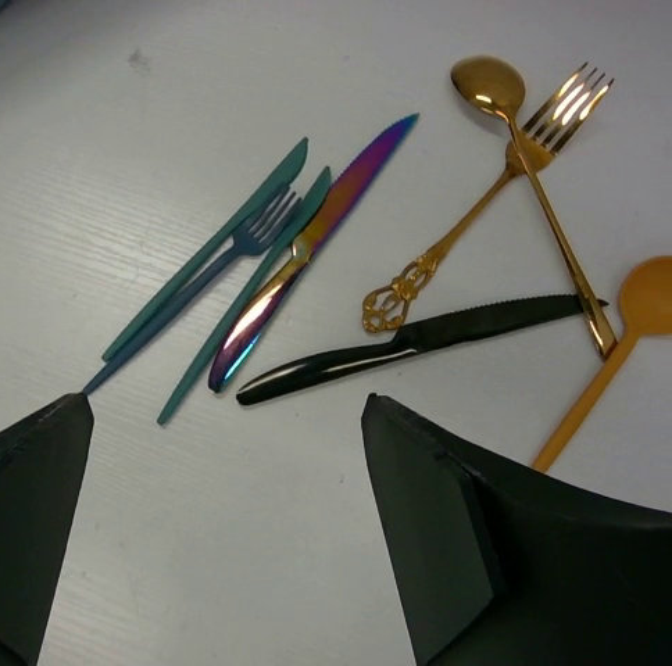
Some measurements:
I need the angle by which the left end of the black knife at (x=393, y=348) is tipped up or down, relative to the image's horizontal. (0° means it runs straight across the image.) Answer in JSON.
{"direction": "down", "degrees": 16}
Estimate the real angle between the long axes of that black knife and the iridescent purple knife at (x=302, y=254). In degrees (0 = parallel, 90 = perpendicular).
38°
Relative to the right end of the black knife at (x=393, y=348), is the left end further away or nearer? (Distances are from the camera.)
nearer
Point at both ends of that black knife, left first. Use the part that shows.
(x=236, y=394) and (x=577, y=294)
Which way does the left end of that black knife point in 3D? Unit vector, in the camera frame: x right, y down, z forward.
(-0.94, 0.28, -0.18)
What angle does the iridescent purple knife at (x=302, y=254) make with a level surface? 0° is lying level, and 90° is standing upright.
1°
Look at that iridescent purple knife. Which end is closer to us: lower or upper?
lower
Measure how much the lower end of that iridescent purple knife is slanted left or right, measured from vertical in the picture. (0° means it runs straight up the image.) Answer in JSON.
{"direction": "left", "degrees": 36}
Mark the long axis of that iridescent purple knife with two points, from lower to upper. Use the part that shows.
(x=206, y=385) and (x=408, y=108)
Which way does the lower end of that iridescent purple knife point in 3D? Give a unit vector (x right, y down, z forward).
(-0.55, 0.80, -0.25)
